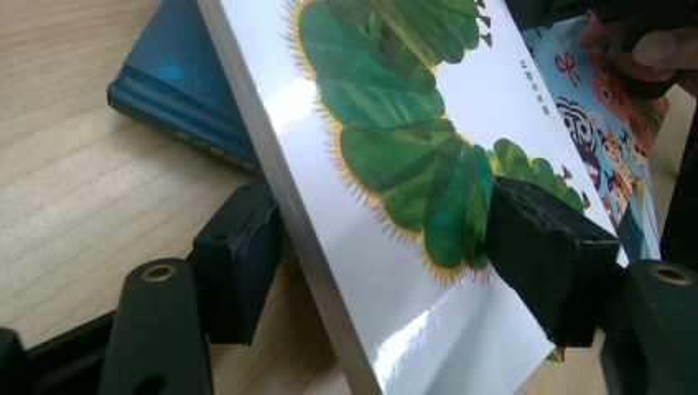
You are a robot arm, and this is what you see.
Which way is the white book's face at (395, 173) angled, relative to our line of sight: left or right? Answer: Right.
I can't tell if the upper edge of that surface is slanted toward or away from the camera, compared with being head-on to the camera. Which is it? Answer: Away.
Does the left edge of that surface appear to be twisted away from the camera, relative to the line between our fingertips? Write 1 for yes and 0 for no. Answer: 0
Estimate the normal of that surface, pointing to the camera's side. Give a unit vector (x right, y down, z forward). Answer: [0.48, -0.23, -0.85]
